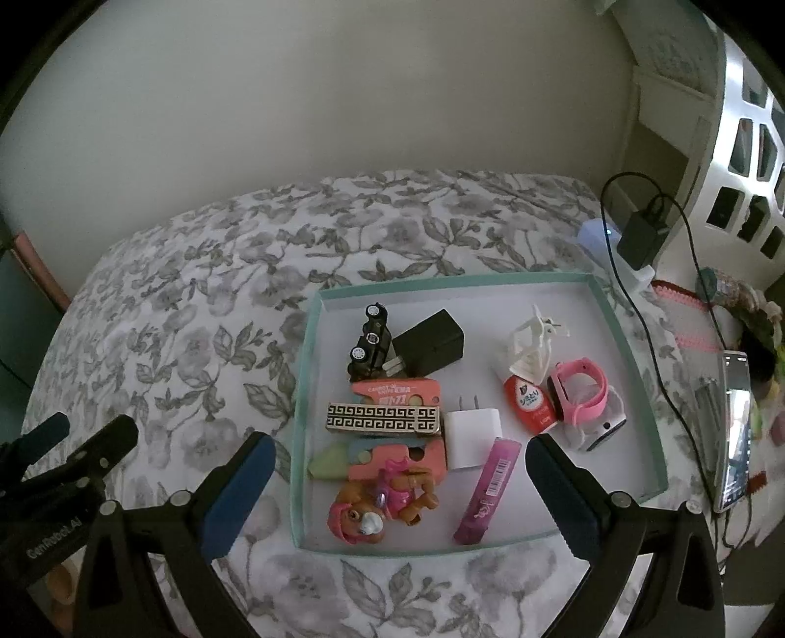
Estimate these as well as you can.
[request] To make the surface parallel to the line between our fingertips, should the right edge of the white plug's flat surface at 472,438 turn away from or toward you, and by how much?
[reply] Turn it 6° away from me
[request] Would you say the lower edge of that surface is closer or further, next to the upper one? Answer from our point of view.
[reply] Closer
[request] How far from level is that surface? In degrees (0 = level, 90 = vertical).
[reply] 1°
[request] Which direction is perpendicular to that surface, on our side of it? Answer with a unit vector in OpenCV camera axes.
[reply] x=-0.11, y=-0.59, z=-0.80
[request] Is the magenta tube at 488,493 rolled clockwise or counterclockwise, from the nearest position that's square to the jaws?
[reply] CW
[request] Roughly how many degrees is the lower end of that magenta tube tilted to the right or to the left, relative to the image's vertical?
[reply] 23° left
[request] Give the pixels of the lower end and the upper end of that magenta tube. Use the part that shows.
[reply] 463,546 and 508,439
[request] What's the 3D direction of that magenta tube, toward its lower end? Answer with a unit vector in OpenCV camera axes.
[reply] x=-0.29, y=0.95, z=-0.11
